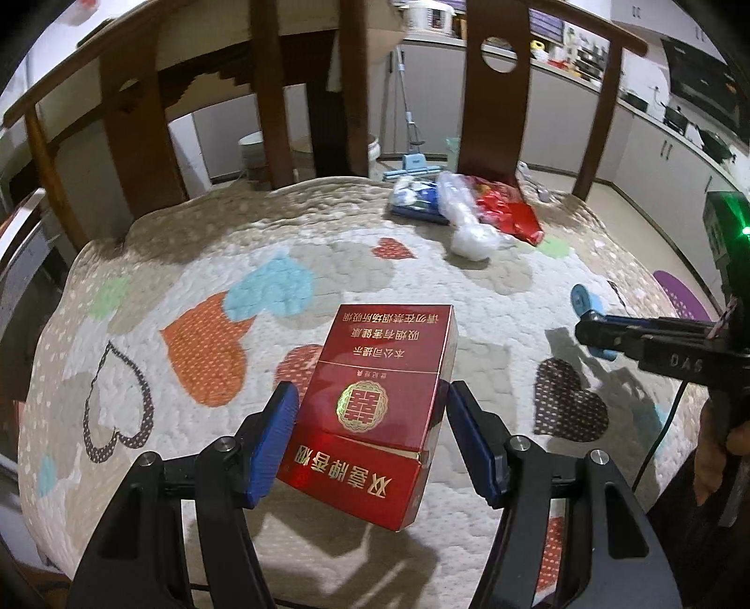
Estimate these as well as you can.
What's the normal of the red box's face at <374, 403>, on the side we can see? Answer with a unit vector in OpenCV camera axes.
[-0.33, -0.62, -0.71]
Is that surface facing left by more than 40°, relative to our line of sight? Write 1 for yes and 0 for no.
0
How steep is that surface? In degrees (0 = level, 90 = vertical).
19°
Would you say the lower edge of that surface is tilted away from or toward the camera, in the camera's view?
toward the camera
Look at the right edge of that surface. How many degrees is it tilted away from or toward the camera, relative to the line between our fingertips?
20° toward the camera
